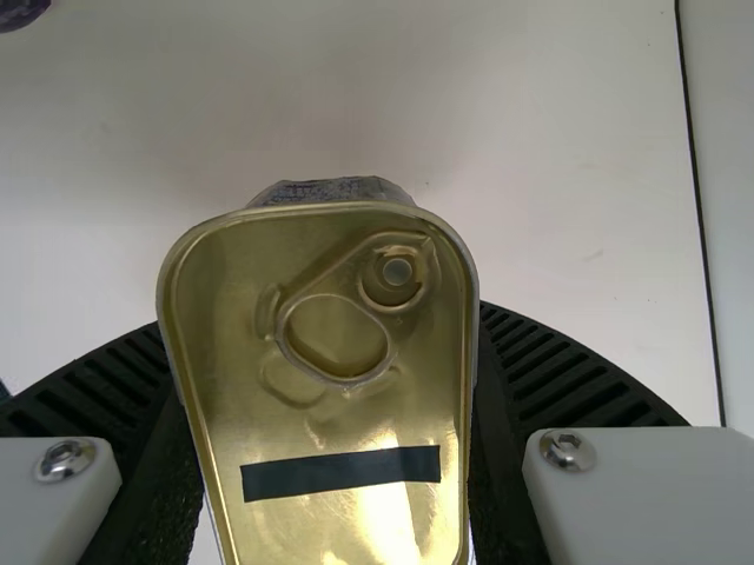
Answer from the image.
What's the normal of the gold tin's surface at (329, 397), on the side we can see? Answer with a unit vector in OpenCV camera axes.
x=0.06, y=0.23, z=-0.97
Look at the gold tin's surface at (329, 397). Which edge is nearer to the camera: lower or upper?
The upper edge.
